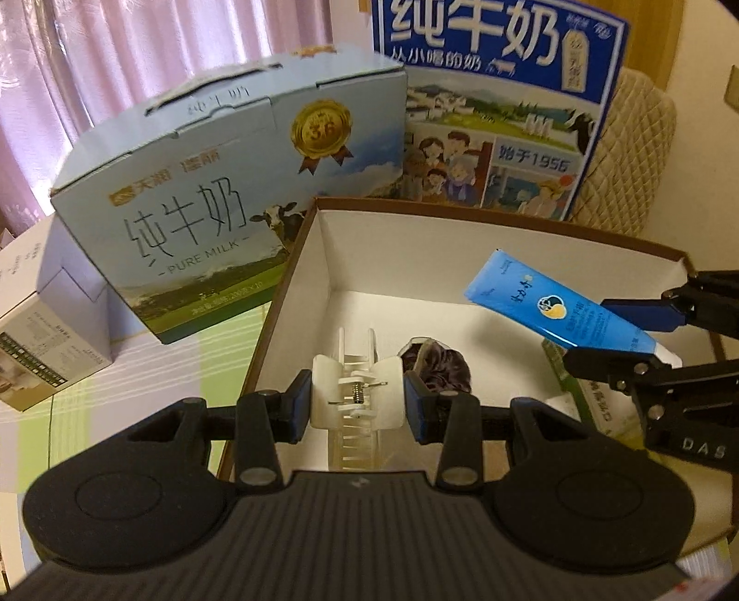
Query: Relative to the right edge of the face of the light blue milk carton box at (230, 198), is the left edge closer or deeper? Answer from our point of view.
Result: Closer.
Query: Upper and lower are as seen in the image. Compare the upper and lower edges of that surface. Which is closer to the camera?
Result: Upper.
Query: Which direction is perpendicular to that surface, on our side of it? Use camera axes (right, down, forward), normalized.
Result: [0.45, 0.73, -0.52]
